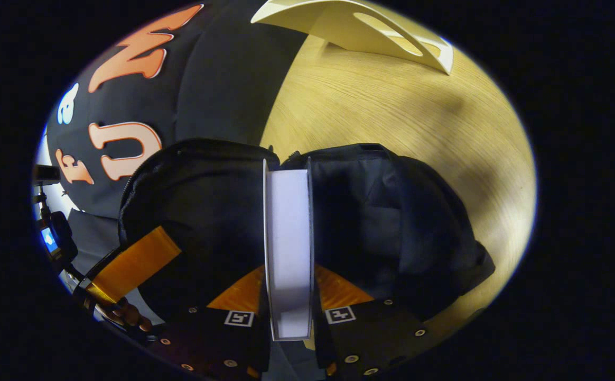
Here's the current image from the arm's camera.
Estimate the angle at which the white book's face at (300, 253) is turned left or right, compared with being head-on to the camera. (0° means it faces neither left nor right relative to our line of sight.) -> Right by 4 deg
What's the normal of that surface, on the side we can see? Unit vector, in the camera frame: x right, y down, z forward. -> x=0.11, y=-0.20, z=-0.97
